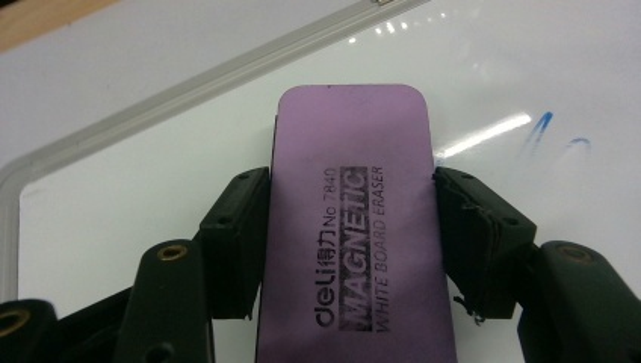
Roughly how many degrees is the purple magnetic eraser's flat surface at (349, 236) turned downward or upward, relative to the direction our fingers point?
42 deg upward
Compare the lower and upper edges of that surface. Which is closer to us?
the lower edge
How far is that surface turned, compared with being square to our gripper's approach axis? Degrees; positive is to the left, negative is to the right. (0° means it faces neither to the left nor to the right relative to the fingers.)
1
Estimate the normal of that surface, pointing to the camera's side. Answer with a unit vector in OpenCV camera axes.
[-0.02, -0.42, -0.91]
